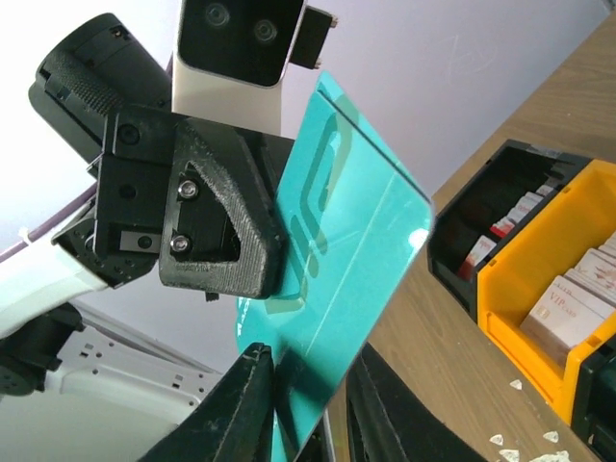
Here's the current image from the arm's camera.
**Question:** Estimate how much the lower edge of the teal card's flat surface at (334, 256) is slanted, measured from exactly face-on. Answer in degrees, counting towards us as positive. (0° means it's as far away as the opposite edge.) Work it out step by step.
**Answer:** Normal (right, down, forward): x=-0.88, y=-0.06, z=-0.46
Result: 3

